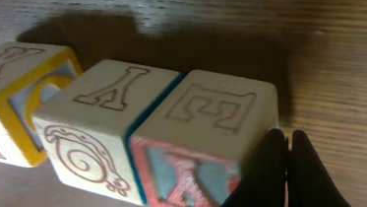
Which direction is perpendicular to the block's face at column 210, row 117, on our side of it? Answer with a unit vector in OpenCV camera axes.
(-0.19, -0.74, -0.65)

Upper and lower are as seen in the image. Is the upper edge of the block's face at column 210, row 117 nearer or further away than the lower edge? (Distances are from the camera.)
further away

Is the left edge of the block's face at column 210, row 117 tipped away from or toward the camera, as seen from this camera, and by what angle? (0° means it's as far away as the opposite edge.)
12° away from the camera

